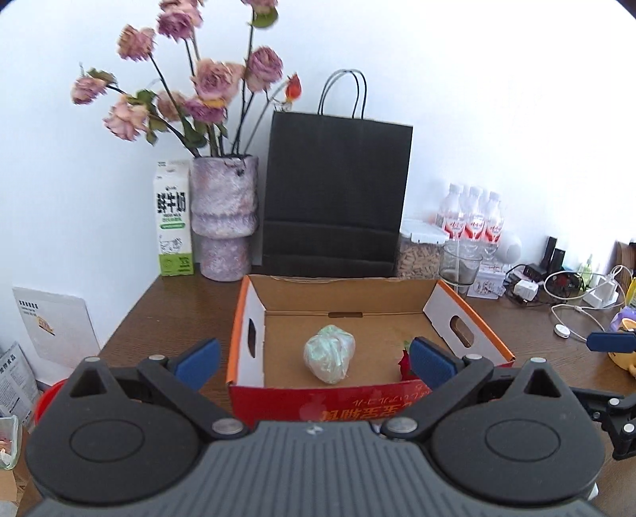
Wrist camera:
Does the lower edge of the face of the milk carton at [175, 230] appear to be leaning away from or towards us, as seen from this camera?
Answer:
Away from us
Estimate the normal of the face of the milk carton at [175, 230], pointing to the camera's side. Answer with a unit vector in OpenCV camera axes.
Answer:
x=0.31, y=0.37, z=-0.88
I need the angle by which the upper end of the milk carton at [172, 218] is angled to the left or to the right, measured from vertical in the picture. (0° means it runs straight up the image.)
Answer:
To the left by 4°
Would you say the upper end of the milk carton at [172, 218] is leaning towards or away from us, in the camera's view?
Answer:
Towards us
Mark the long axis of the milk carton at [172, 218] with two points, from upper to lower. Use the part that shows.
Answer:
[170, 161] and [178, 275]
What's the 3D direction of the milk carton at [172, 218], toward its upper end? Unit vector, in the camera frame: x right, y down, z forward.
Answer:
x=0.06, y=-0.93, z=-0.35
